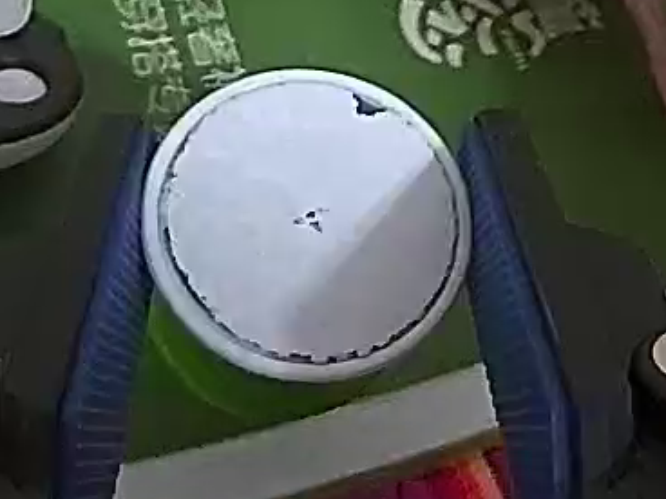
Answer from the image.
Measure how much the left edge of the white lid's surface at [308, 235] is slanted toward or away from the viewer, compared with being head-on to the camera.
7 deg toward the viewer
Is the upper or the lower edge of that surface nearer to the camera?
the lower edge
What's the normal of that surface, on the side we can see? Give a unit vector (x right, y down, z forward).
x=0.13, y=-0.25, z=-0.96
